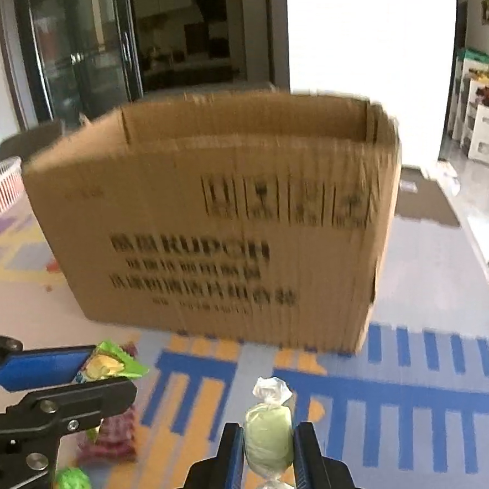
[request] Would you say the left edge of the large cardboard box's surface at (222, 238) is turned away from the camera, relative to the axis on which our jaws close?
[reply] Yes
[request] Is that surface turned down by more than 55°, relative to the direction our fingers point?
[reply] No
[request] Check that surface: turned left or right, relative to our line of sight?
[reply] Left
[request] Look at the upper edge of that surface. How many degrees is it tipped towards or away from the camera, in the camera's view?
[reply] Towards by 37°
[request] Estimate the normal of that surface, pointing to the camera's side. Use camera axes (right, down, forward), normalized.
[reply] x=-0.25, y=0.58, z=-0.77
